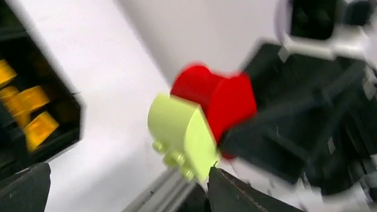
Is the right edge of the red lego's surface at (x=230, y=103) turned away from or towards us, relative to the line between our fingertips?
Away from us.
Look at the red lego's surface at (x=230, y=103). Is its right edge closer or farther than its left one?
Farther.
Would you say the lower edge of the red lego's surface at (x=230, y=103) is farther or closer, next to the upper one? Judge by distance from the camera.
Farther.
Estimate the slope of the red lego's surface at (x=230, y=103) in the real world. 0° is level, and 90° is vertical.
43 degrees.
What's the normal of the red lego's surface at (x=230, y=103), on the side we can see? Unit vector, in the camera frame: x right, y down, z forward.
x=0.68, y=0.22, z=-0.70
